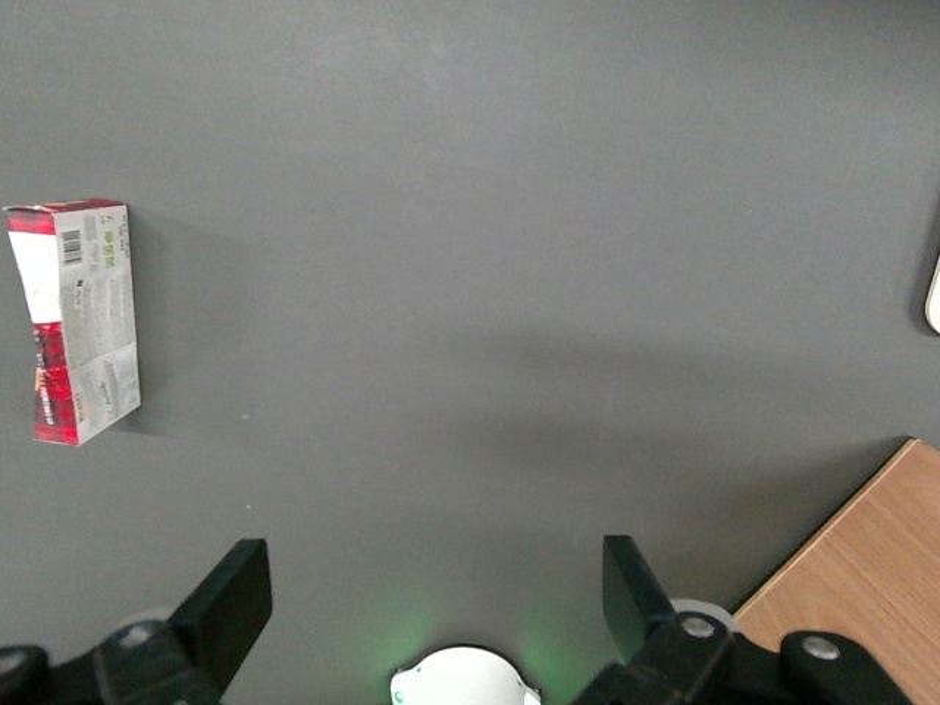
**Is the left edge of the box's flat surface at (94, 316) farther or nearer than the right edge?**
nearer

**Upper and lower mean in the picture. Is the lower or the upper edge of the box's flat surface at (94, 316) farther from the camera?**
the lower edge

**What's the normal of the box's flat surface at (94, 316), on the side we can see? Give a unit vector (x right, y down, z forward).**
[0.99, 0.13, -0.03]

